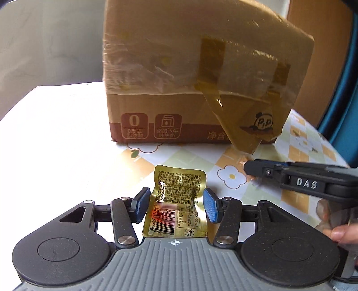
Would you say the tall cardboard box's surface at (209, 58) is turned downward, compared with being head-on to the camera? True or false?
true
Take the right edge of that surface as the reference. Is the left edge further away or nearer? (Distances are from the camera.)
nearer
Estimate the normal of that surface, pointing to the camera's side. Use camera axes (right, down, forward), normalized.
(0.14, 0.68, -0.72)
